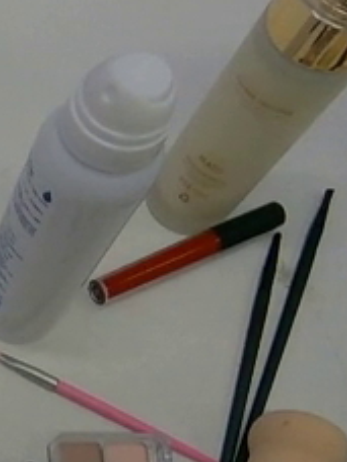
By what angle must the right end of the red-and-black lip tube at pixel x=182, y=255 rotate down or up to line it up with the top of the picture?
Turn it 24 degrees down
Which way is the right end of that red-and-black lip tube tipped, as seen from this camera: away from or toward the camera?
Away
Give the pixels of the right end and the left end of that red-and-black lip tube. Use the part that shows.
x=284, y=210 and x=90, y=295
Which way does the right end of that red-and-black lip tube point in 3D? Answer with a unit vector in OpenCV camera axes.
x=0.76, y=-0.32, z=0.56
